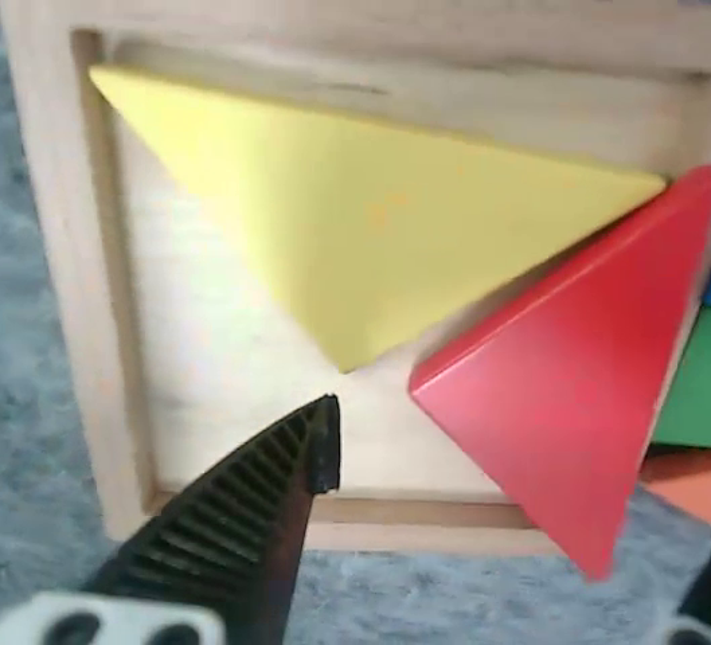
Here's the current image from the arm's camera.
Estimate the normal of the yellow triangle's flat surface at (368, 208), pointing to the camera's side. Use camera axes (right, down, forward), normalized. x=-0.07, y=0.51, z=-0.86
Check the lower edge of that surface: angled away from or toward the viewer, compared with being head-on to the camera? Away
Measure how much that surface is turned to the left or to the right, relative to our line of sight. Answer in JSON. {"direction": "left", "degrees": 3}
